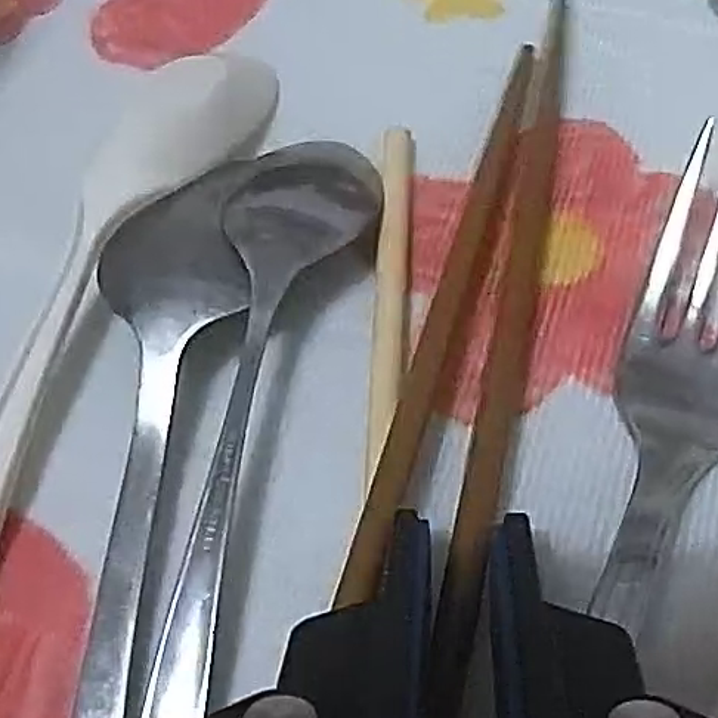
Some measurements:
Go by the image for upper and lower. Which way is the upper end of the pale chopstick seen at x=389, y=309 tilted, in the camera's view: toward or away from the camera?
Away.

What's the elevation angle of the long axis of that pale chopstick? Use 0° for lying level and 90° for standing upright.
1 degree.

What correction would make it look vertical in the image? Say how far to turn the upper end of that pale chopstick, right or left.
Turn it 4 degrees left.

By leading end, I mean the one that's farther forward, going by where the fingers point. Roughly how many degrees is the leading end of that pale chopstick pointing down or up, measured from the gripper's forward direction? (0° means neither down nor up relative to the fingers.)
42 degrees up.

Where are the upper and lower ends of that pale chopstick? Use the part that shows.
x=401, y=127 and x=379, y=490

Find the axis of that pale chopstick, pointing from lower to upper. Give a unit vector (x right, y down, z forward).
x=0.07, y=-0.86, z=0.51

